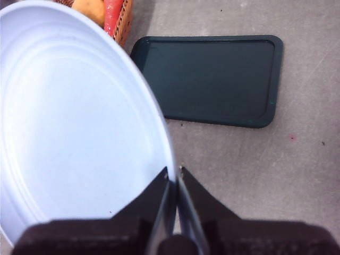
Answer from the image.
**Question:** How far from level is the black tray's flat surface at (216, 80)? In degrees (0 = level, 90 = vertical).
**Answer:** 1°.

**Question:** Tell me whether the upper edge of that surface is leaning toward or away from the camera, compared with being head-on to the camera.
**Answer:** Away from the camera.

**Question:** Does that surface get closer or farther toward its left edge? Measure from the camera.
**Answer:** Farther.

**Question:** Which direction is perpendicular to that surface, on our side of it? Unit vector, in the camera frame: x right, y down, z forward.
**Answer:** x=-0.29, y=-0.38, z=-0.88

